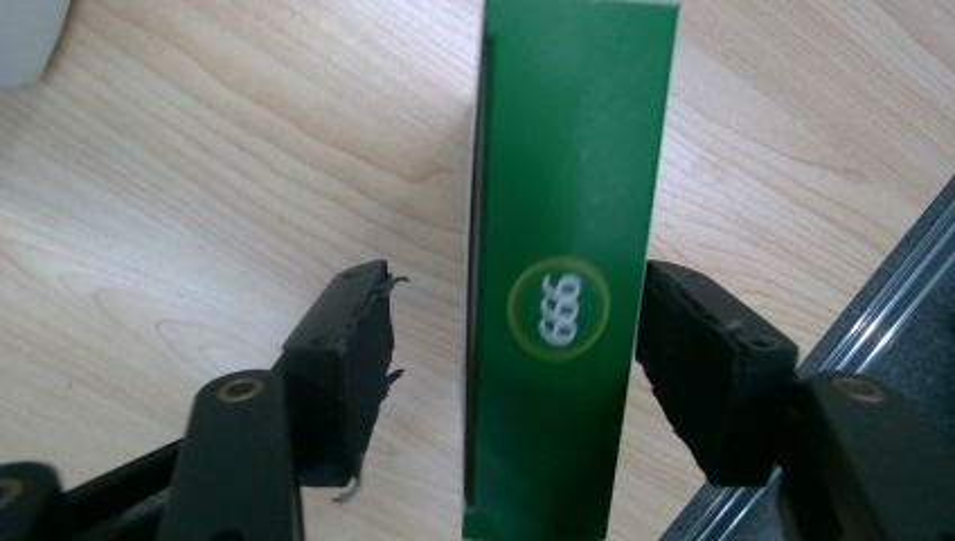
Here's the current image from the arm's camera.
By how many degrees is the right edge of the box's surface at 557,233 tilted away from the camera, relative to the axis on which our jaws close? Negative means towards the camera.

2

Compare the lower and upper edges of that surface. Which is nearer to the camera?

upper

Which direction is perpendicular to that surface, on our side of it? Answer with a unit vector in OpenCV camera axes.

(0.04, 0.22, -0.98)

